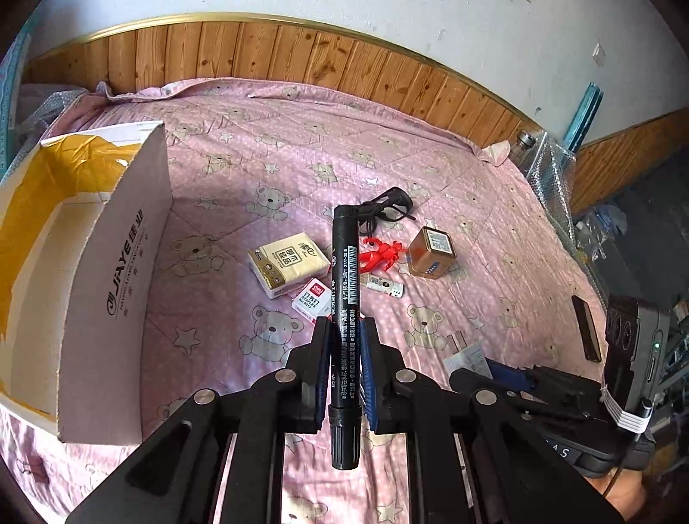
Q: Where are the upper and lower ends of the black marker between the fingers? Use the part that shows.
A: x=344, y=204 and x=347, y=470
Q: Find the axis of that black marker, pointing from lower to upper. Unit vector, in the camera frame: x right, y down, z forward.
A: (-0.01, -0.97, 0.26)
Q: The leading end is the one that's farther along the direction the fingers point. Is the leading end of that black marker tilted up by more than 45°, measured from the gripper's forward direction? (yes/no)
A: yes
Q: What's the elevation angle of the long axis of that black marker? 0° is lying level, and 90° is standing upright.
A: 21°
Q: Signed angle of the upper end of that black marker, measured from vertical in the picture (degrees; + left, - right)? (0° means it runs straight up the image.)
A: 1
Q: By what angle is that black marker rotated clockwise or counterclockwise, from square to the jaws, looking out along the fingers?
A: 1° counterclockwise
